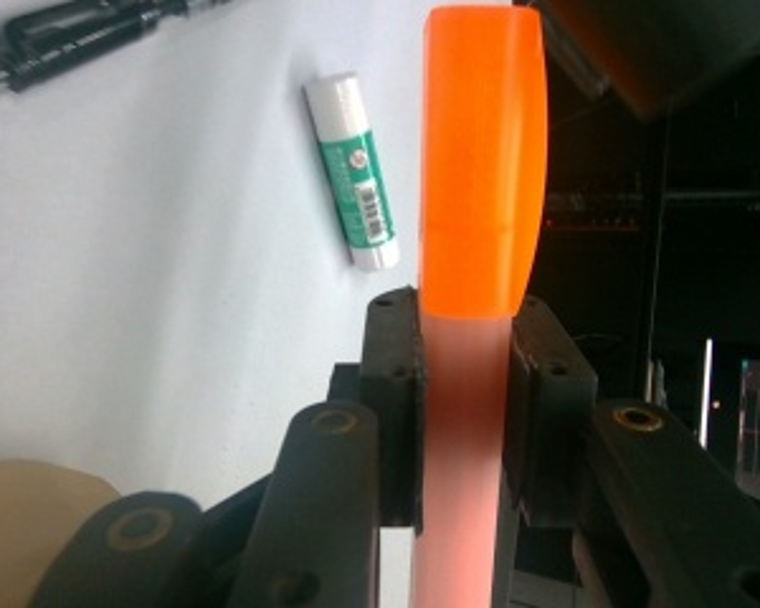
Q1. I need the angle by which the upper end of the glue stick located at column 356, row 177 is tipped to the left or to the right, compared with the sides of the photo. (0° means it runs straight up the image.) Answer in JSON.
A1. {"direction": "left", "degrees": 15}

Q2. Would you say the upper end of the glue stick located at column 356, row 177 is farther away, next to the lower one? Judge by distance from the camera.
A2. Nope.

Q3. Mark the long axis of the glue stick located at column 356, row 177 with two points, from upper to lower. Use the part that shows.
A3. column 329, row 76 and column 380, row 270

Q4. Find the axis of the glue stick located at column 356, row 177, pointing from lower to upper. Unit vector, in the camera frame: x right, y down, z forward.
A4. x=-0.23, y=-0.84, z=-0.50

